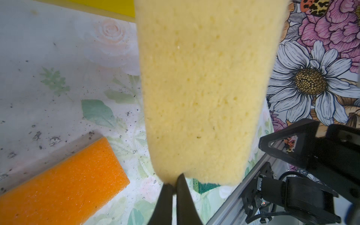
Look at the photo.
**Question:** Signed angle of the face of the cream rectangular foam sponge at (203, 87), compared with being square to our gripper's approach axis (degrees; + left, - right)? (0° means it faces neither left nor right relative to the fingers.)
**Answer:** 3

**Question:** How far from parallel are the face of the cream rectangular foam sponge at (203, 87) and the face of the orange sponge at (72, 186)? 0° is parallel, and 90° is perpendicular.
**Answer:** 49 degrees

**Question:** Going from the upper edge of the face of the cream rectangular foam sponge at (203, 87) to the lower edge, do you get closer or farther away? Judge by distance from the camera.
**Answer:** farther away

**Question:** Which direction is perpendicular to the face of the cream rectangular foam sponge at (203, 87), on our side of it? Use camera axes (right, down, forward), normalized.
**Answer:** [-0.01, 0.44, -0.90]

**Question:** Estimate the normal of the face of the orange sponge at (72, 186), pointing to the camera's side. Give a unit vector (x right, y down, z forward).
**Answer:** [0.60, -0.12, -0.79]

